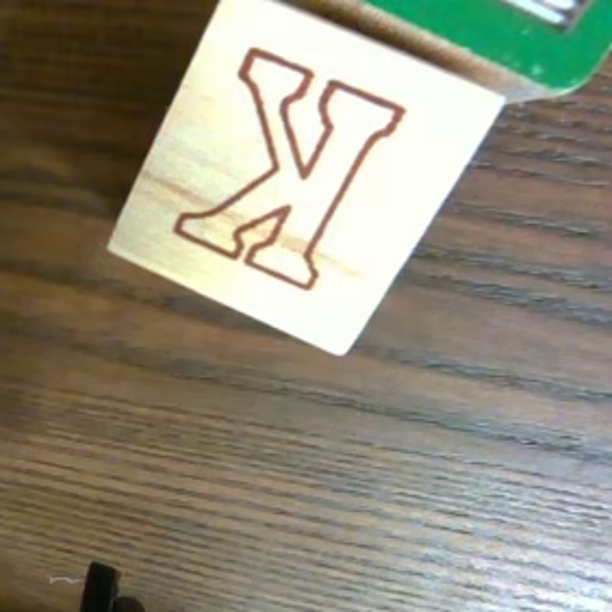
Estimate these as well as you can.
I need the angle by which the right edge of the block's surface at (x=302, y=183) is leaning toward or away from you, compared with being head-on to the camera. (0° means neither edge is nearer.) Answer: 7° away.
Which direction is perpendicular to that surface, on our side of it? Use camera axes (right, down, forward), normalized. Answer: [0.13, 0.24, -0.96]
